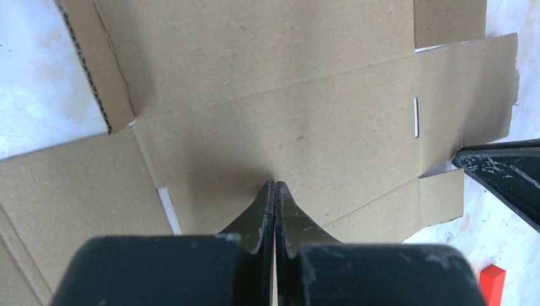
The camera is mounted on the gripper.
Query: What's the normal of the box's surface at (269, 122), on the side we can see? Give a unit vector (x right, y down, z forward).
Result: [0.44, 0.20, -0.88]
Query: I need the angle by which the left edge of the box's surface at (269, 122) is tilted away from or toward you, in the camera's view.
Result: 26° toward
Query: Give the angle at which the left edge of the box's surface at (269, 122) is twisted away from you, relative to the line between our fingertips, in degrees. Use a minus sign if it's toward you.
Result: -27
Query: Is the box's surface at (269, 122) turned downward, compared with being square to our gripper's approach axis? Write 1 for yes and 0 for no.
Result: 0
